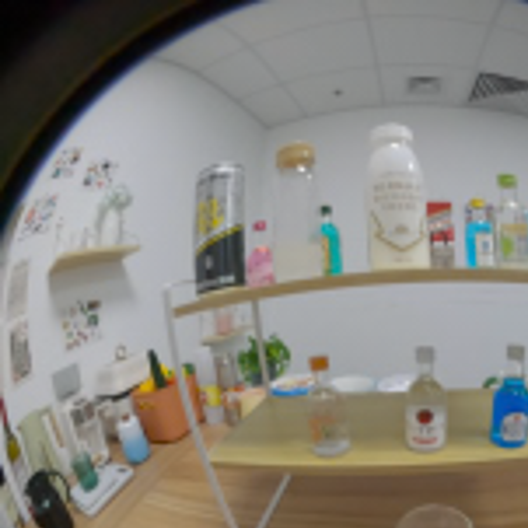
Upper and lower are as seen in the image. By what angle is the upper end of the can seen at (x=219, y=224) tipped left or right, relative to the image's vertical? 0 degrees.
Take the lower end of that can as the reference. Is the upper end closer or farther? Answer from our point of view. Farther.
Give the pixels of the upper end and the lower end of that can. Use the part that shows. (x=222, y=163) and (x=222, y=288)
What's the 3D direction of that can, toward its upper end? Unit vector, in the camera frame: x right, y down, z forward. x=-0.11, y=-0.99, z=0.13
